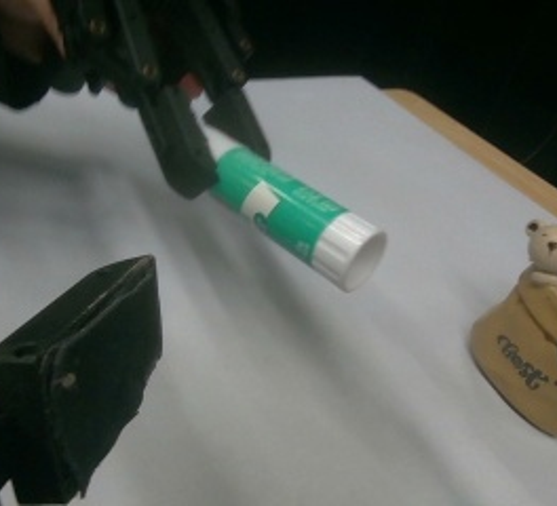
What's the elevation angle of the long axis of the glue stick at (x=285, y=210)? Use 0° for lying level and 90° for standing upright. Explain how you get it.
Ends: right (x=371, y=273); left (x=195, y=144)
Axis, left to right (right, down, forward): (0.68, 0.54, -0.50)
Up: (0.14, -0.74, -0.66)
Result: 1 degree

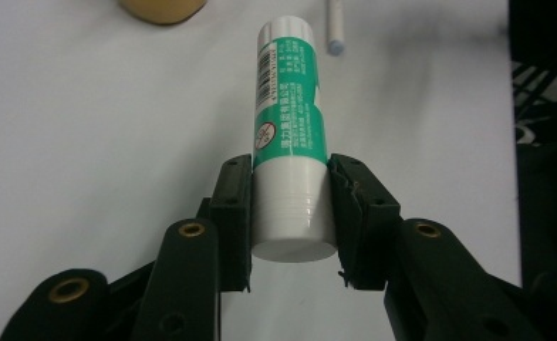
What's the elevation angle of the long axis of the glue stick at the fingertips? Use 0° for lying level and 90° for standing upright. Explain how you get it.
Ends: upper (x=285, y=16); lower (x=293, y=262)
Axis, lower to upper (right, down, forward): (-0.01, -0.87, 0.50)
Up: (0.21, -0.50, -0.84)
Result: 1 degree

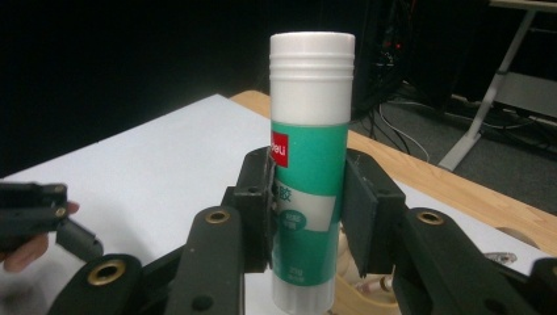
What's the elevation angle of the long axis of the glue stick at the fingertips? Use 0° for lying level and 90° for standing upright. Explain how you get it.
Ends: lower (x=301, y=314); upper (x=314, y=32)
Axis, upper to lower (right, down, forward): (-0.02, 0.97, 0.26)
Up: (0.03, -0.79, -0.62)
Result: 67 degrees

